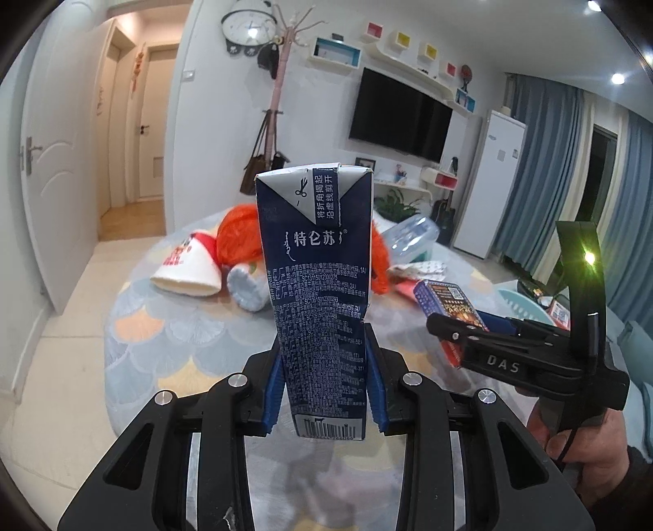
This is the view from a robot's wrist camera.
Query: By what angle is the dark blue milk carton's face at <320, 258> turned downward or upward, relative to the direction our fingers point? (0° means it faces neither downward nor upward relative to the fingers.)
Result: 1 deg downward
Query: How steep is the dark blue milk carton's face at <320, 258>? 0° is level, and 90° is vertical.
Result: 76 deg
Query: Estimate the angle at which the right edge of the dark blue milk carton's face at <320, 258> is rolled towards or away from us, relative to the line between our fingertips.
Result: 2 deg towards us
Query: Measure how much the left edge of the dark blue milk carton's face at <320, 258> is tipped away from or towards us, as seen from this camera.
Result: 3 deg away from us
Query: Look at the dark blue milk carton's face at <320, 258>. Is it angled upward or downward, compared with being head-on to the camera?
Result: Downward
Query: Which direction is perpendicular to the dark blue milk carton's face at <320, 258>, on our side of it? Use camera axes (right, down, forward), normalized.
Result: x=-0.03, y=0.27, z=-0.96
